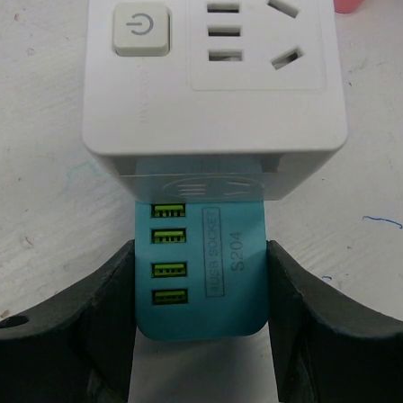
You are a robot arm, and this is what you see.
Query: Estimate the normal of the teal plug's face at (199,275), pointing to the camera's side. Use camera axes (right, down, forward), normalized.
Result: (0.02, -0.17, -0.98)
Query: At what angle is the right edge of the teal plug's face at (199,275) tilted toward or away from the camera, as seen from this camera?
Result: 1° away
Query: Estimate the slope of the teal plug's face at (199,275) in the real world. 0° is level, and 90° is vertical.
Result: 8°
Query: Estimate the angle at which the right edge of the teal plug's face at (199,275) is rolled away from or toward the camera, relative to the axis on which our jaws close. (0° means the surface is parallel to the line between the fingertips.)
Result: 4° away
